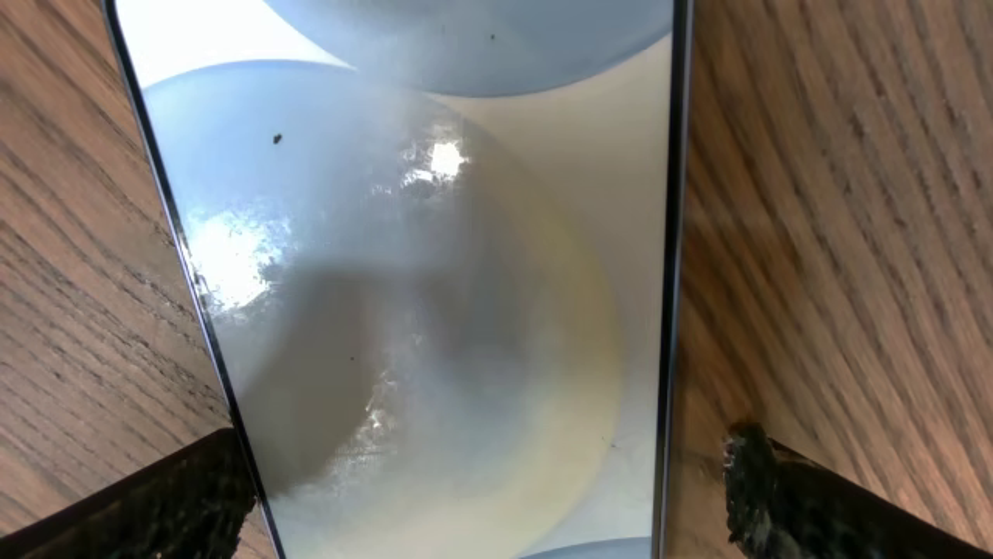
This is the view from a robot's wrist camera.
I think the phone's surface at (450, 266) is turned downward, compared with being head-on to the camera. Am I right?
yep
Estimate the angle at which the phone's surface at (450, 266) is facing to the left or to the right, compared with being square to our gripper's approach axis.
2 degrees left
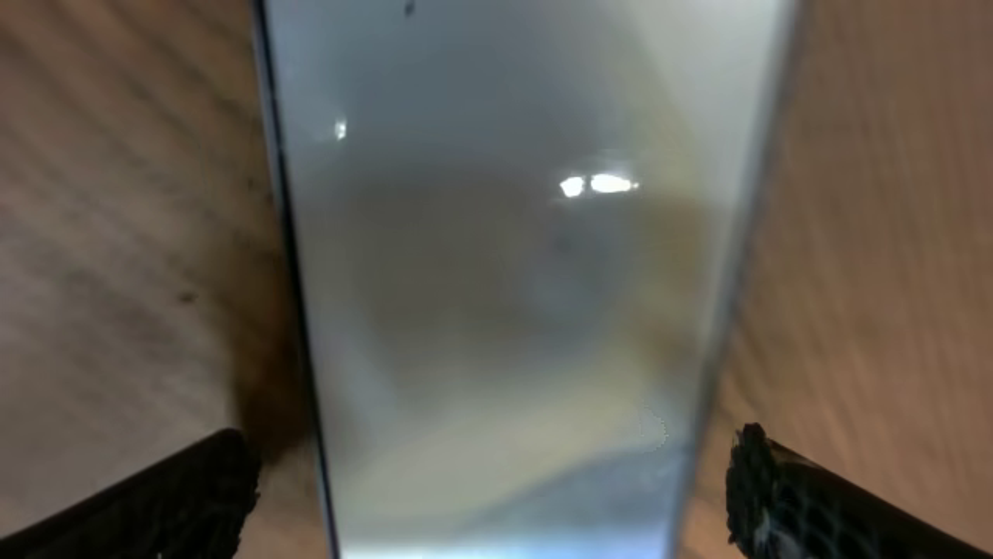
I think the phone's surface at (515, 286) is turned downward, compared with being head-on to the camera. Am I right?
yep
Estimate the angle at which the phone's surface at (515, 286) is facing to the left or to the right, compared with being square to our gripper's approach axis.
8 degrees right
